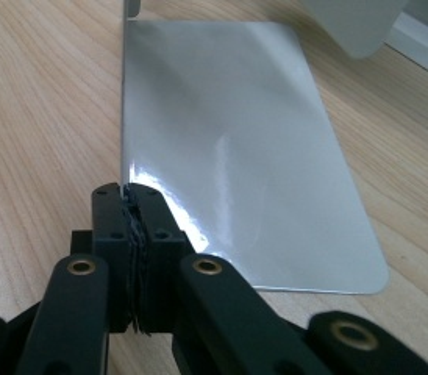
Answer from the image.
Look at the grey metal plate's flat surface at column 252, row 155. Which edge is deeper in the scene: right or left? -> the right edge
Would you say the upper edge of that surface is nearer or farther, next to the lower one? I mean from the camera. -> farther
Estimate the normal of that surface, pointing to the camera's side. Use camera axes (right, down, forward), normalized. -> [0.28, -0.51, -0.81]
